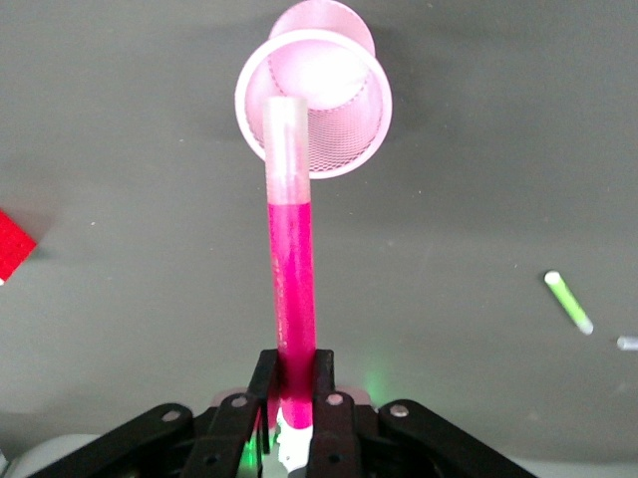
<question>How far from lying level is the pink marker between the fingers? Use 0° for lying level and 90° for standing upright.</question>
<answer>28°</answer>
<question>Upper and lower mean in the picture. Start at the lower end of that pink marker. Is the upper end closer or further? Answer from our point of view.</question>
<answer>closer</answer>
